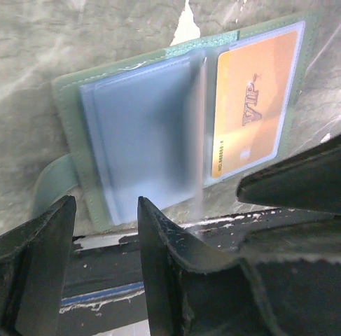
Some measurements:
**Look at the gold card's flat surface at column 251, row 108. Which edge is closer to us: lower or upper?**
Upper

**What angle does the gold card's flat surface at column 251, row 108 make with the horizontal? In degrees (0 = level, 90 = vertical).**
2 degrees

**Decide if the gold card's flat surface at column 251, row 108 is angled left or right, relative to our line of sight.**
Right

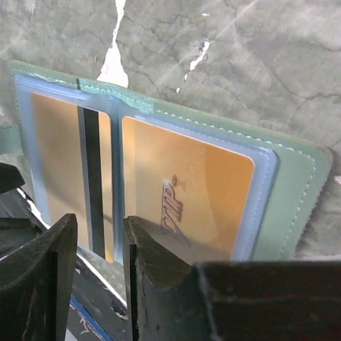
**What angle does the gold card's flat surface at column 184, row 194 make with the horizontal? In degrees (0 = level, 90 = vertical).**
2 degrees

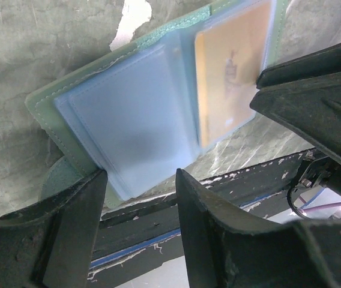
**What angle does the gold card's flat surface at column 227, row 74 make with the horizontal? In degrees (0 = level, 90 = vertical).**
3 degrees

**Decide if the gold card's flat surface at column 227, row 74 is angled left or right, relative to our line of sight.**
Right

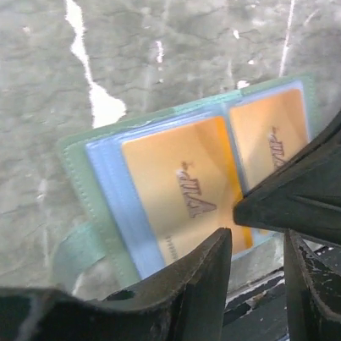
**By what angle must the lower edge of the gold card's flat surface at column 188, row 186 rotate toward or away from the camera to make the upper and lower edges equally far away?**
Turn it 11 degrees toward the camera

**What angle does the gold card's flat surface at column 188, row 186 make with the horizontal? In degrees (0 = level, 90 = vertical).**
1 degree

